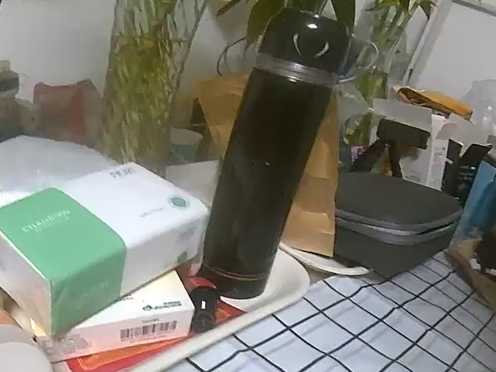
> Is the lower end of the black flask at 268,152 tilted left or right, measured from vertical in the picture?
left
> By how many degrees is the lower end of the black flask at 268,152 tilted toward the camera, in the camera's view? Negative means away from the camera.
-14
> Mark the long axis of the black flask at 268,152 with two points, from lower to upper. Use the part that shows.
227,296 and 315,14
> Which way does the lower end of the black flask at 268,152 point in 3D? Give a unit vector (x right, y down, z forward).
x=-0.24, y=0.92, z=0.30
